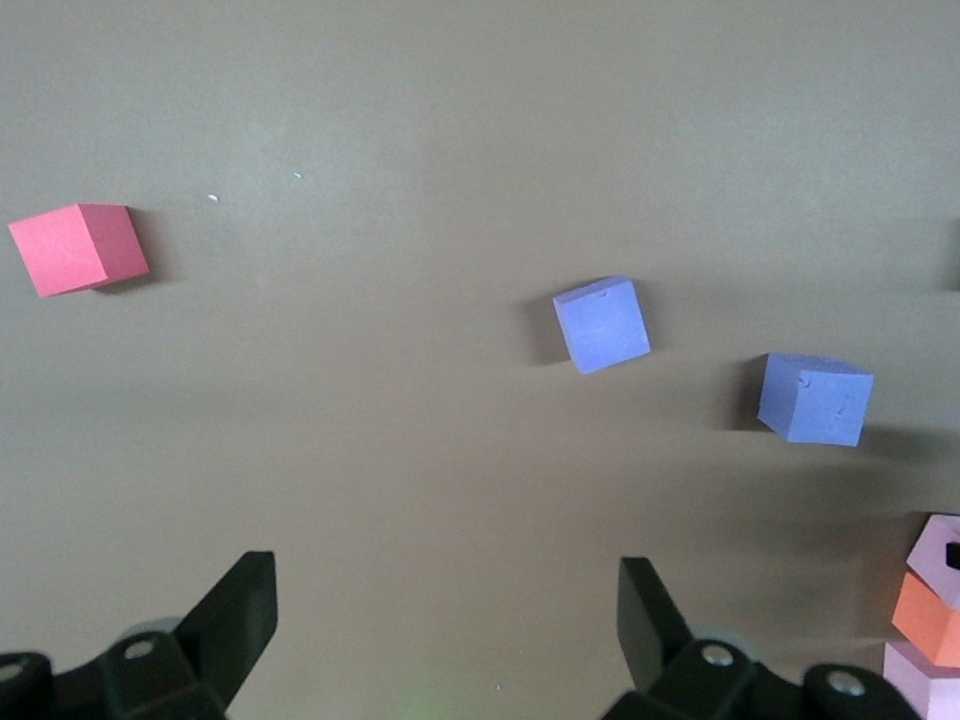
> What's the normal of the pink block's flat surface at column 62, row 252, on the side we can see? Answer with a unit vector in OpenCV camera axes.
x=-0.02, y=0.23, z=-0.97
